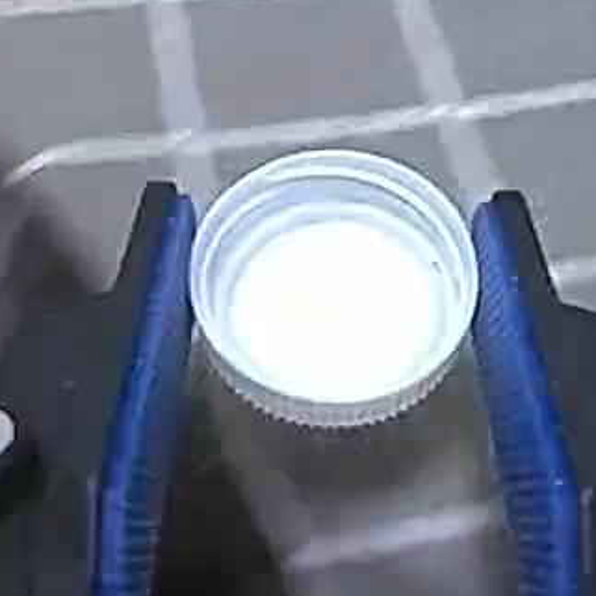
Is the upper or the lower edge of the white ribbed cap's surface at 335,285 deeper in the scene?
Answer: the upper edge
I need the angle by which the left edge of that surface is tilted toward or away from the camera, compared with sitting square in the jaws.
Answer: 0°
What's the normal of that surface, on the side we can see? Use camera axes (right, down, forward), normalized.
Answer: (-0.01, -0.30, -0.95)
